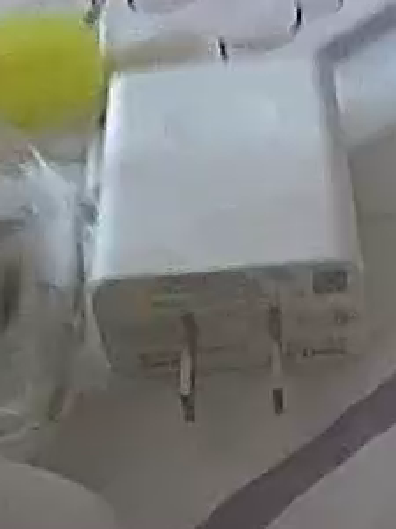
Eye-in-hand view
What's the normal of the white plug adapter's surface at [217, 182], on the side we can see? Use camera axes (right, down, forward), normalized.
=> (-0.10, -0.71, -0.70)
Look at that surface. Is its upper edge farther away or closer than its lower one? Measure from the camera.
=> Farther away
